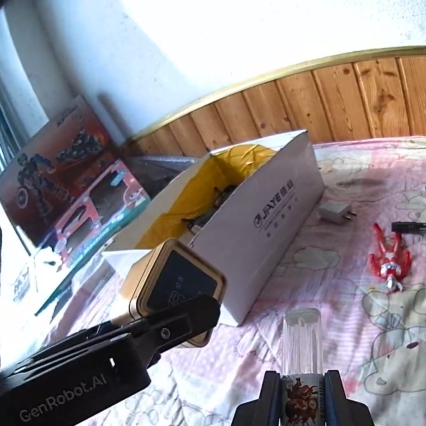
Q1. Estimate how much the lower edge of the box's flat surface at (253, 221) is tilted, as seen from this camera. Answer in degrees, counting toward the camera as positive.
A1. 3

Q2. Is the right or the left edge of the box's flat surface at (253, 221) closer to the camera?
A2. the left edge

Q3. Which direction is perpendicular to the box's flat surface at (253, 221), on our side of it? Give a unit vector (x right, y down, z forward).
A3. [0.68, -0.07, -0.73]

